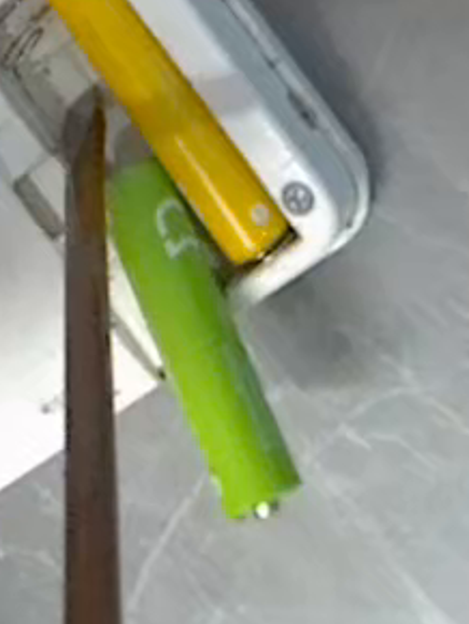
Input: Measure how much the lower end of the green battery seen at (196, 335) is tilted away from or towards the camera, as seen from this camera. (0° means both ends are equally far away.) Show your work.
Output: Ends: lower (268, 512); upper (127, 163)
Axis, upper to lower (right, down, forward): [0.40, 0.91, -0.04]
Result: 2° towards.
